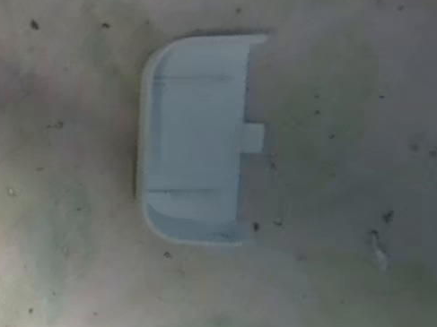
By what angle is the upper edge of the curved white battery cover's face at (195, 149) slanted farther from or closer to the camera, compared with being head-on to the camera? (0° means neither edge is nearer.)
Closer to the camera by 11 degrees
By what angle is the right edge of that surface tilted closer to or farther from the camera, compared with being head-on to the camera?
Farther from the camera by 29 degrees
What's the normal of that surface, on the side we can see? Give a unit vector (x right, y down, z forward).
x=0.50, y=0.18, z=-0.85
